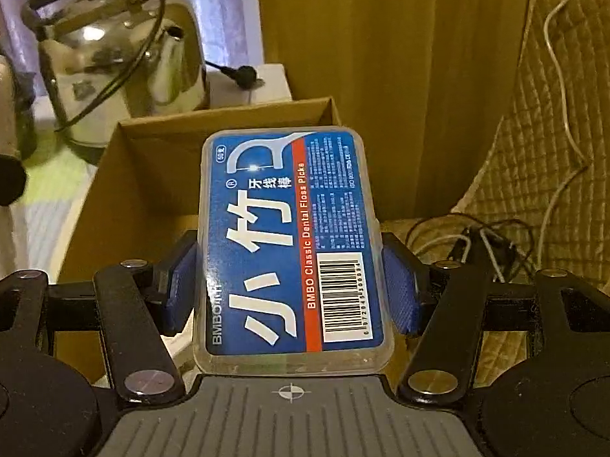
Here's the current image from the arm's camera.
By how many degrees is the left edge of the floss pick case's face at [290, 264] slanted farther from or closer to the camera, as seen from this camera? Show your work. Normal (right, down, forward): (0.02, -0.48, -0.88)
Result: 0°
